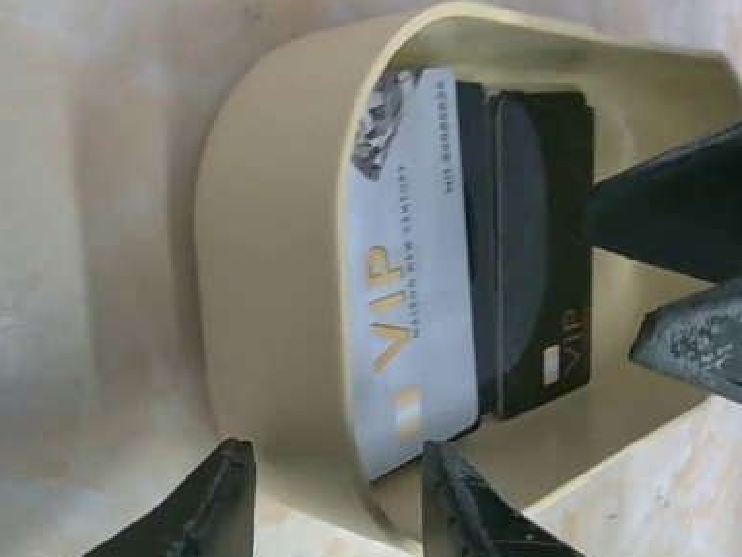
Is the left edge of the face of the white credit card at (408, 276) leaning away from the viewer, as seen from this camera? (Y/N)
N
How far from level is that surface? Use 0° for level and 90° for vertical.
1 degree
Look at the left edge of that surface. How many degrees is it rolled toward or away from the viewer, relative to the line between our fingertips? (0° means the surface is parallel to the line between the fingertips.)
Toward the viewer by 48 degrees
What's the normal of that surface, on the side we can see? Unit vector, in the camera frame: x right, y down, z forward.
x=0.76, y=0.05, z=-0.64
